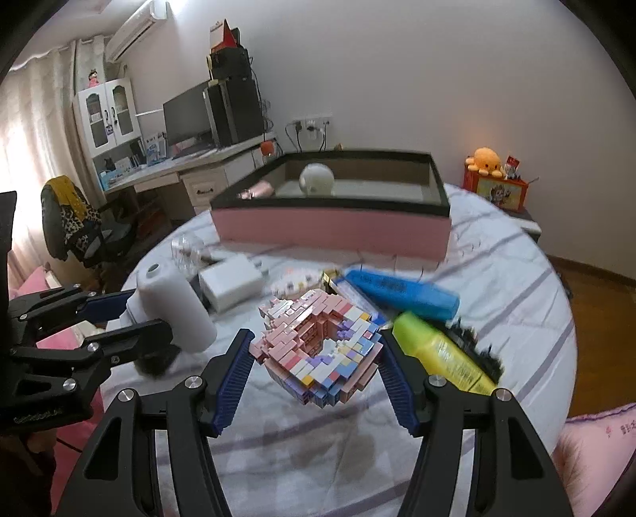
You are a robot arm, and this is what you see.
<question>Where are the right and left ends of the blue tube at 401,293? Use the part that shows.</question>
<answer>457,312 and 344,275</answer>
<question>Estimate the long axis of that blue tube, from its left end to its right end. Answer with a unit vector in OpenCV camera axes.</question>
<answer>[0.68, 0.19, -0.71]</answer>
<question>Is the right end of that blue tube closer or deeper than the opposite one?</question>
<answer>Closer.</answer>
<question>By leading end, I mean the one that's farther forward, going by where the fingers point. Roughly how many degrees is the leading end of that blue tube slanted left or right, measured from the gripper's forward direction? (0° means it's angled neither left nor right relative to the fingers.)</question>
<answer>41 deg left.</answer>
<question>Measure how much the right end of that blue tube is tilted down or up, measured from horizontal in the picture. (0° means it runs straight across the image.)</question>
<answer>18 deg down.</answer>
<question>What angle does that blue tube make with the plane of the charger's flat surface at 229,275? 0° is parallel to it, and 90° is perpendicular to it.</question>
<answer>25 deg.</answer>
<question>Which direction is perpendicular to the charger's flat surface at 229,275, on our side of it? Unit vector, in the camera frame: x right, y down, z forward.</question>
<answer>[0.22, -0.78, -0.59]</answer>
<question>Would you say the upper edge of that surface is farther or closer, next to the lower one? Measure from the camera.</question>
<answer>Farther.</answer>
